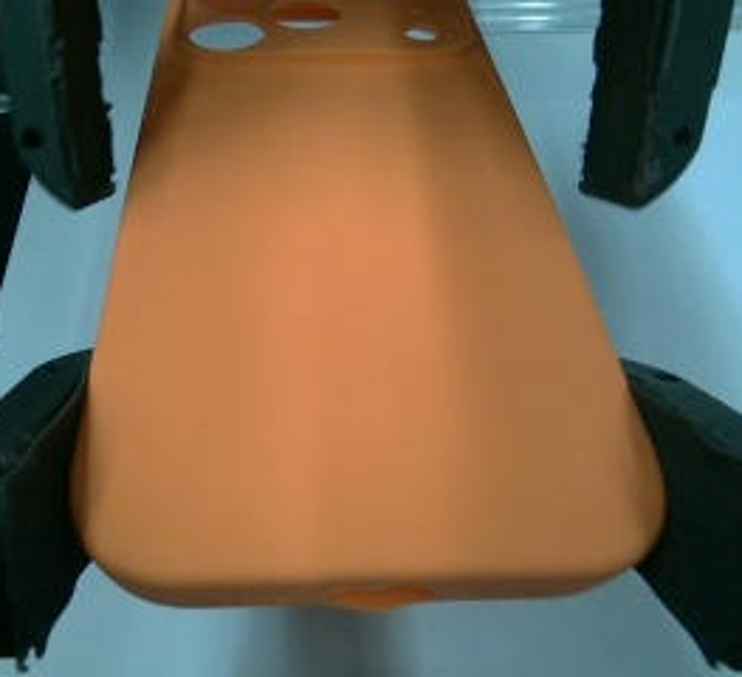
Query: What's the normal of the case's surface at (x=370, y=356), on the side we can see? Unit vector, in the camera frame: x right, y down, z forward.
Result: (0.12, -0.59, -0.80)
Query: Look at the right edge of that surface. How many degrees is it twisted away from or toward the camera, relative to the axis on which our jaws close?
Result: 0°
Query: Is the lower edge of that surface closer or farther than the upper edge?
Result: closer
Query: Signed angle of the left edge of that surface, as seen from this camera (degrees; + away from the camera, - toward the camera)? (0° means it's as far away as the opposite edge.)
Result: -9
